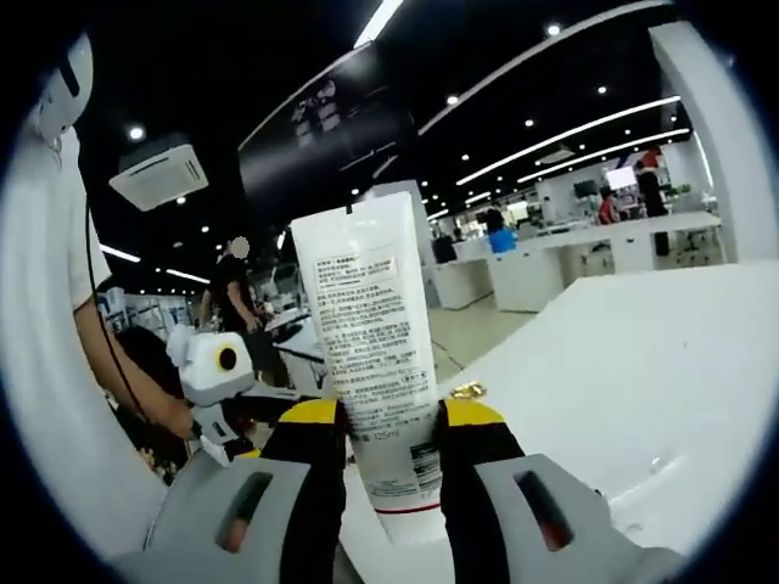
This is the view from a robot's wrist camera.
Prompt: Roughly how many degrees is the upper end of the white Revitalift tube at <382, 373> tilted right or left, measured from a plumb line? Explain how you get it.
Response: Ends: upper <357, 196>; lower <413, 543>
Axis, lower to upper (right, down, forward): [-0.14, -0.99, -0.02]
Up: [-0.28, -0.95, -0.13]
Result: right by 10°

